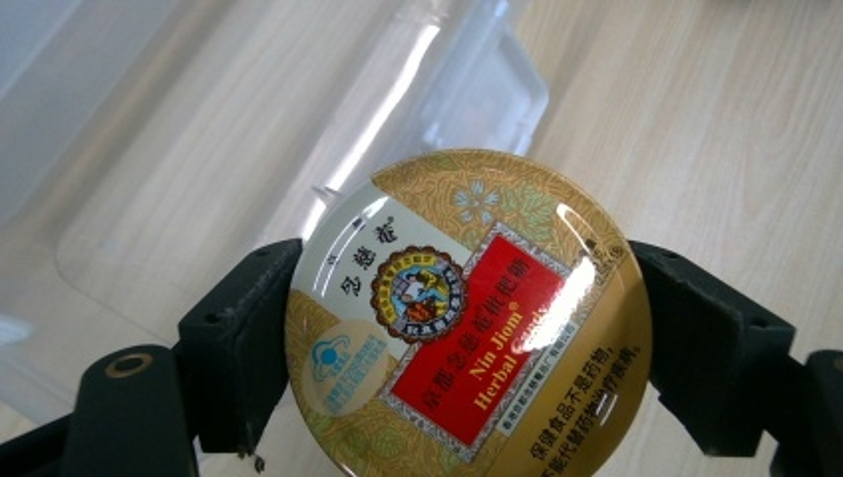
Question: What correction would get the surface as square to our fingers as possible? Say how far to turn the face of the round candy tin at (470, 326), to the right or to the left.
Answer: Turn it right by 1°.

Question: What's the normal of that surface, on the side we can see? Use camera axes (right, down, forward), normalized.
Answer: x=-0.02, y=-0.07, z=-1.00

